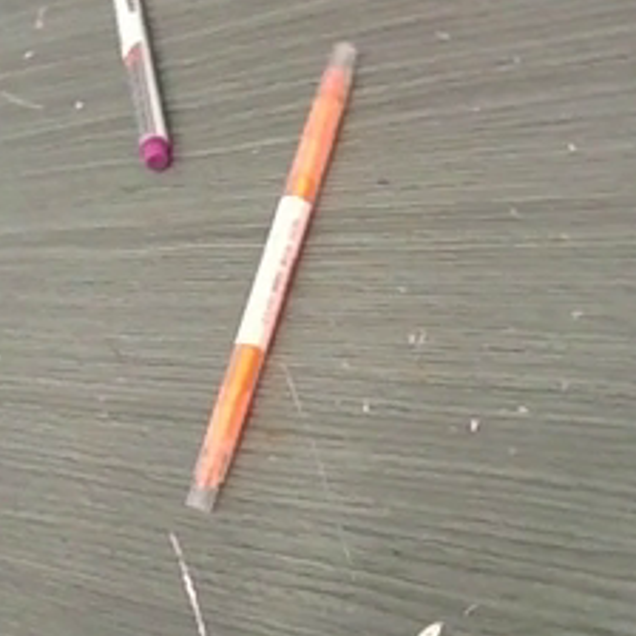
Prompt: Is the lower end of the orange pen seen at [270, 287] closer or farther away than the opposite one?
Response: Closer

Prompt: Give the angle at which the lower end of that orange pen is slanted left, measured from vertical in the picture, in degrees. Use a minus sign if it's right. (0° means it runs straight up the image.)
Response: 18

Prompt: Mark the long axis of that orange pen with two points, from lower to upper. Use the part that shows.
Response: [200, 509] and [347, 42]

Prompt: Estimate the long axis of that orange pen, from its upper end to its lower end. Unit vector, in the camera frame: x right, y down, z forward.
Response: [-0.27, 0.91, -0.31]

